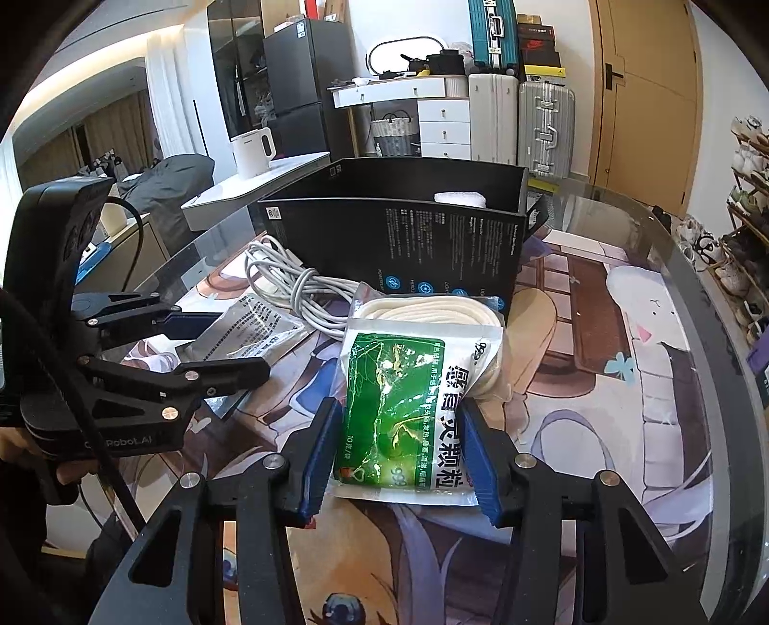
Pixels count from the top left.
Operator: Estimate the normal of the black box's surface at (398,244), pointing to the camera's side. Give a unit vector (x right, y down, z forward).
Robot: (-0.42, 0.62, -0.66)
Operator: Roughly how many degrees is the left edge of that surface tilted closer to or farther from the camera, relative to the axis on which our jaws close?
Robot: 23° farther from the camera
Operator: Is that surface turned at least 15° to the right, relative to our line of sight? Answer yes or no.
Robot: no
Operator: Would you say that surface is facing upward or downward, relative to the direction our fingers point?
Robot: downward
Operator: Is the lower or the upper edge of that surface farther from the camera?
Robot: the lower edge
